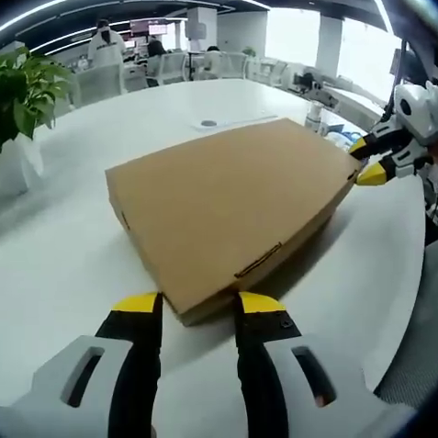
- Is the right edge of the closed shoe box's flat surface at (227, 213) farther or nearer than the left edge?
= Farther
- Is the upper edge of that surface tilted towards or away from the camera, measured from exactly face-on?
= Away
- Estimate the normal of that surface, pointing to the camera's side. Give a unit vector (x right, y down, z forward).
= (0.09, -0.62, -0.78)
